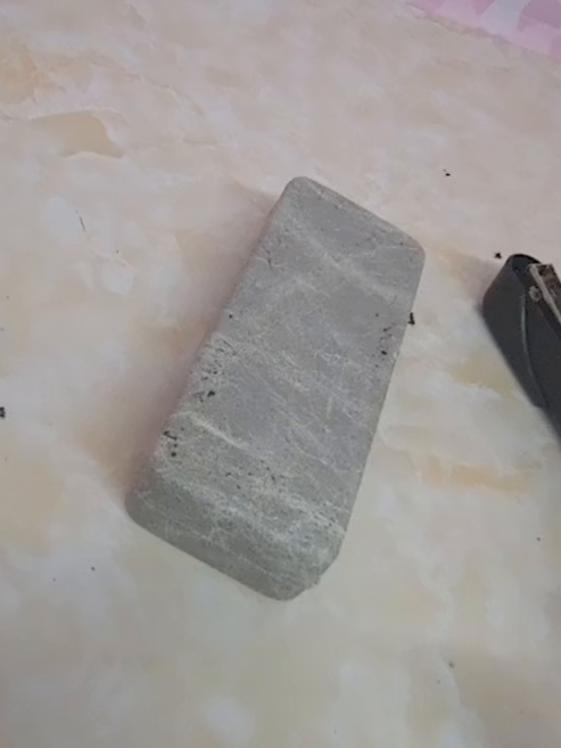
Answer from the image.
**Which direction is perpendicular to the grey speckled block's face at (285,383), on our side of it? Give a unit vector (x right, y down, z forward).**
(0.38, -0.58, -0.72)

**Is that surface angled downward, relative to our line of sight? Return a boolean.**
False

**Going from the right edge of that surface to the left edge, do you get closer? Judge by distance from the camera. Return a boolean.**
True

